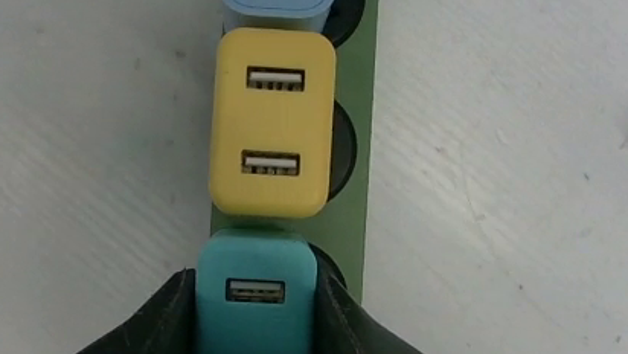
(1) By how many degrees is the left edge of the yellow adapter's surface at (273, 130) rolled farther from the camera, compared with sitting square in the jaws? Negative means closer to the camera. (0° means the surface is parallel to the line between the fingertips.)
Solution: -5
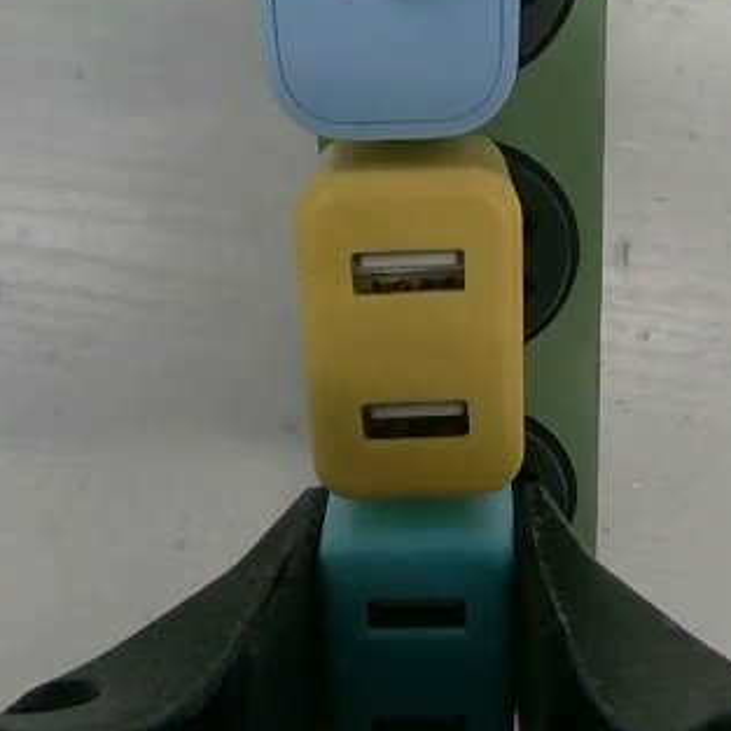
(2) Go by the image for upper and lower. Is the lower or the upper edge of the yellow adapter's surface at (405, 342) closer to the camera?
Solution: upper
